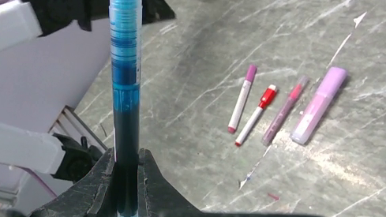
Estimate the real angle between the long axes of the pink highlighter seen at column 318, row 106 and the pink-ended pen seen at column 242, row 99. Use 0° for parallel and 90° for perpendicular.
15°.

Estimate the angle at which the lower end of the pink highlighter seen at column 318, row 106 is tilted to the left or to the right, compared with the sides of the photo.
31° left.

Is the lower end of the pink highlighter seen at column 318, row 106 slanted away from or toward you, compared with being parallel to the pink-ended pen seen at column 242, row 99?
Away.

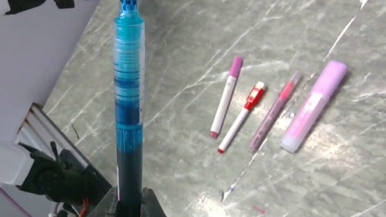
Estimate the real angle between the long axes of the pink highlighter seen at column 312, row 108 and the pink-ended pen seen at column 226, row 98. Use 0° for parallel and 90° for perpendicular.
16°.

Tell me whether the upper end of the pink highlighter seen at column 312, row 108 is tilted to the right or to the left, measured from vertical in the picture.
Right.

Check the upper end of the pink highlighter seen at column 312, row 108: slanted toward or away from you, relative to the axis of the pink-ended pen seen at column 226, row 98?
Toward.

